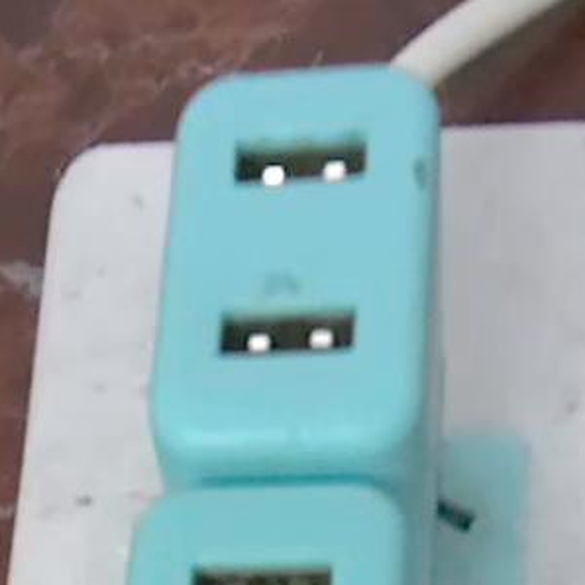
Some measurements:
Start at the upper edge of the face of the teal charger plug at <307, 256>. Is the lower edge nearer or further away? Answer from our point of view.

nearer

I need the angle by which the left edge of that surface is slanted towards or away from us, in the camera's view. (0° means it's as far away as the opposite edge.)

7 degrees away

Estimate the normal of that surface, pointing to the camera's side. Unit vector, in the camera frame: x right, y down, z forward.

[-0.10, -0.67, -0.74]

